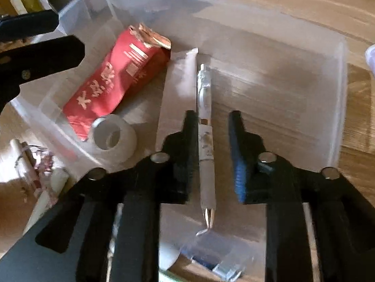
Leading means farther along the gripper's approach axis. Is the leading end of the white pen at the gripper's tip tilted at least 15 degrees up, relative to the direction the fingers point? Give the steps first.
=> Ends: upper x=203, y=64; lower x=210, y=228
Axis, lower to upper (right, down, forward): x=0.01, y=-0.94, z=0.35
Fingers: x=0.10, y=-0.58, z=0.81
Result: yes
